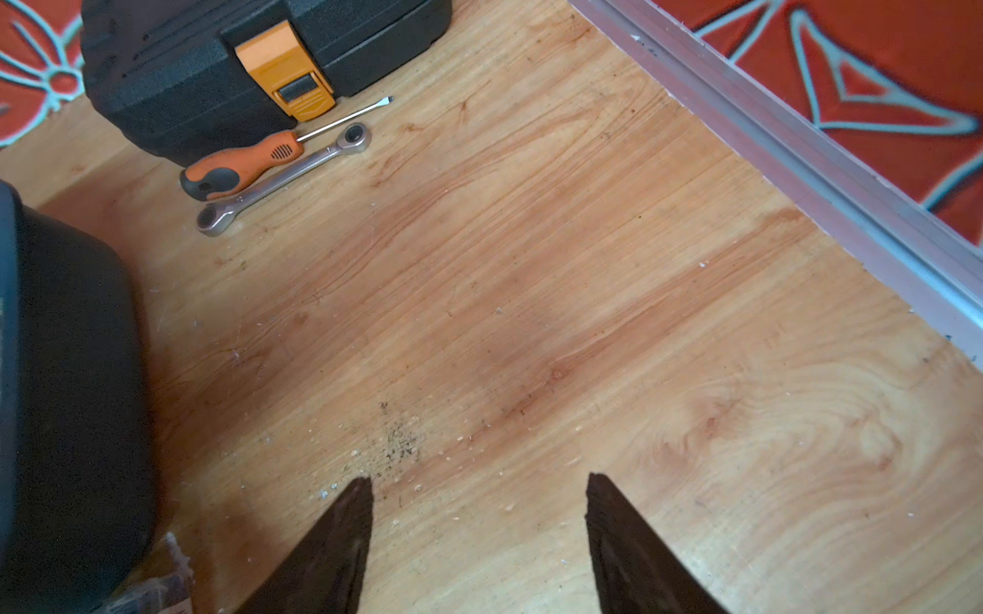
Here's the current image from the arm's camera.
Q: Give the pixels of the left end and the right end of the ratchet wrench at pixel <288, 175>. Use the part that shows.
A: <196, 226> and <369, 130>
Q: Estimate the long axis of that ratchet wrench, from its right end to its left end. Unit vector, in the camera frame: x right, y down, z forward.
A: x=-0.90, y=0.43, z=0.03
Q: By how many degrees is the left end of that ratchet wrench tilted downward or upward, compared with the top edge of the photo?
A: Down by 29°
